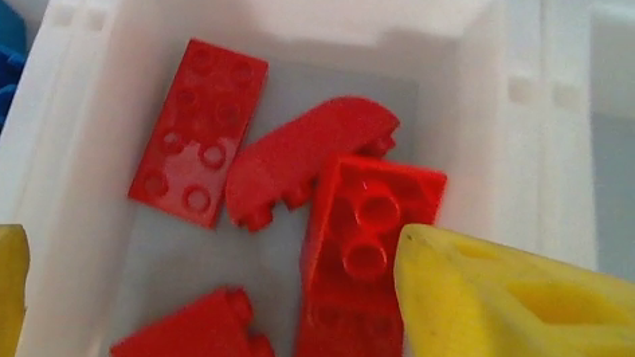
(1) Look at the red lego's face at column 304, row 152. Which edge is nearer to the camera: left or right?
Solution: left
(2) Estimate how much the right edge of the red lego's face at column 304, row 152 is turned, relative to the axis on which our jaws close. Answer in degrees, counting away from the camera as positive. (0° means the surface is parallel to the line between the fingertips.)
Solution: 2
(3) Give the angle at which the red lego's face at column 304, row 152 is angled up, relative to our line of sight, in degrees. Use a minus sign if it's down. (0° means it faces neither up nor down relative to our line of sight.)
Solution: 5
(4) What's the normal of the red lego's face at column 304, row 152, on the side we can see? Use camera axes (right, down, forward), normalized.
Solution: x=0.22, y=-0.04, z=-0.97
